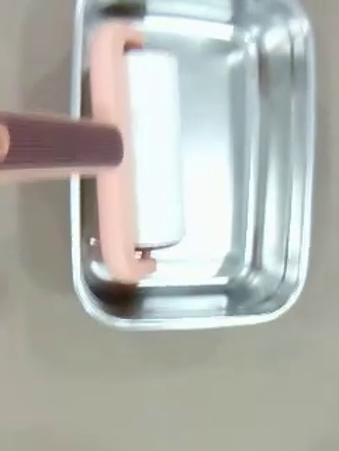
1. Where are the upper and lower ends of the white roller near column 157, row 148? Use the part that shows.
column 153, row 49 and column 161, row 247
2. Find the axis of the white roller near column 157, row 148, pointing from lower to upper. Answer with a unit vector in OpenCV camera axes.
(-0.03, -1.00, -0.07)
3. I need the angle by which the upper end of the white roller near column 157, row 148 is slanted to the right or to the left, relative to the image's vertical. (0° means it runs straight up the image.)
left by 2 degrees
